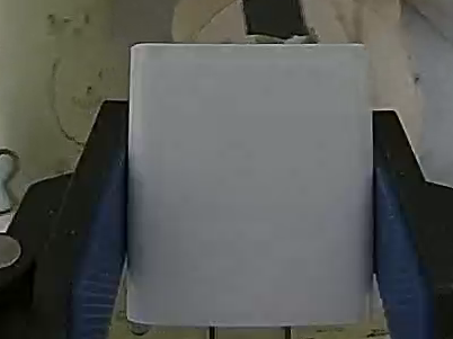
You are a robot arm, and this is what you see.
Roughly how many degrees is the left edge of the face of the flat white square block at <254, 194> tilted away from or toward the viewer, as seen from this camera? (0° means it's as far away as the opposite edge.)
3° toward.
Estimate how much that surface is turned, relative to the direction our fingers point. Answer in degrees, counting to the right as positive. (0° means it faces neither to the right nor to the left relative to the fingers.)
1
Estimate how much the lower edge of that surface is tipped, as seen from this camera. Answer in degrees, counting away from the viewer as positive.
4
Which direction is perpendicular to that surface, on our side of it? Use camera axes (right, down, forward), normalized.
(0.01, 0.04, -1.00)
